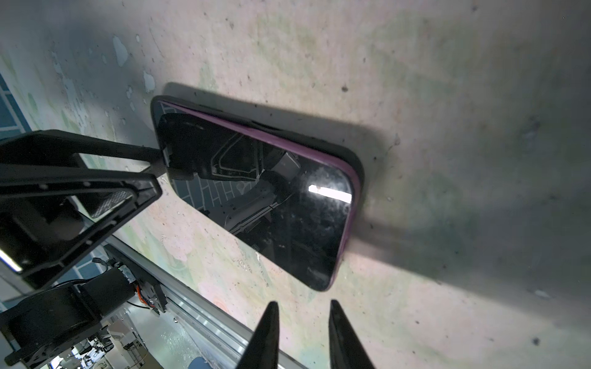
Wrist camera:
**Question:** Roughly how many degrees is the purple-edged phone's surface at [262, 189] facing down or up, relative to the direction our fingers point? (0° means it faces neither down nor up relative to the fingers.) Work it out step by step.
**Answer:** Normal (right, down, forward): (-0.52, 0.37, -0.77)
Fingers: (0.01, -0.42, 0.91)
Result: 1 deg down

